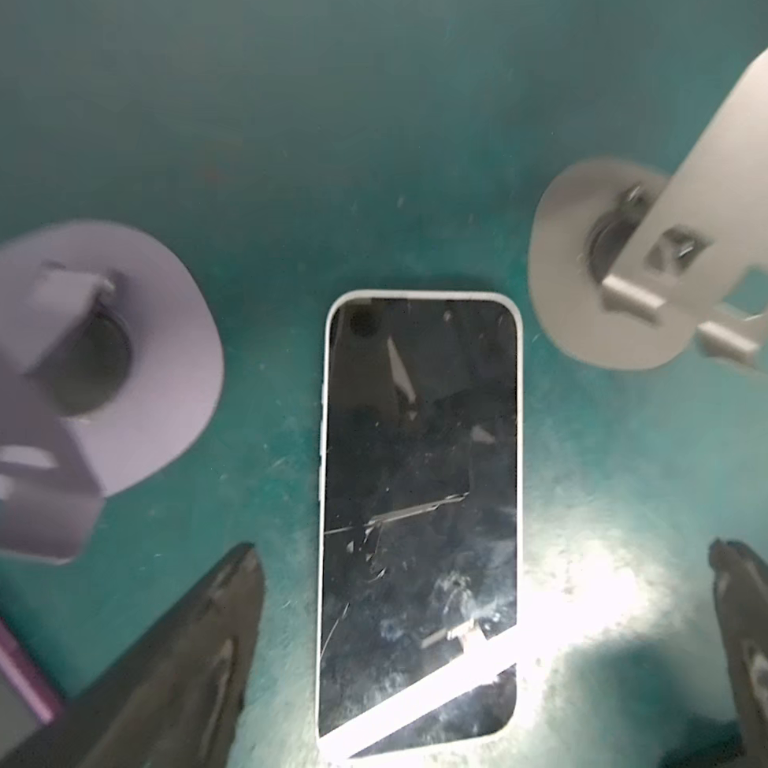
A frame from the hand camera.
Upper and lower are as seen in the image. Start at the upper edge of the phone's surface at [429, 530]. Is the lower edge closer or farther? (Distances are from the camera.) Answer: farther
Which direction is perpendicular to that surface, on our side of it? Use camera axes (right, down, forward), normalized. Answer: (0.05, 0.07, -1.00)
